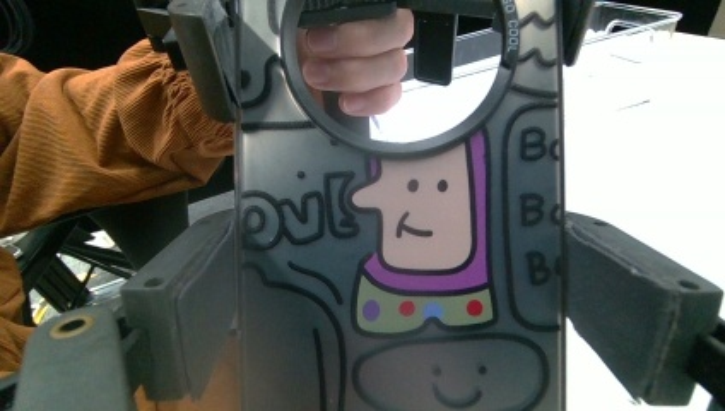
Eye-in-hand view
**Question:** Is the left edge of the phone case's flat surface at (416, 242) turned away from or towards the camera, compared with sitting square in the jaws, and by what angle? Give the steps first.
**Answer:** Normal (right, down, forward): [-0.03, 0.04, -1.00]
Line between the fingertips: [1.00, 0.01, 0.01]
Result: Away by 2°.

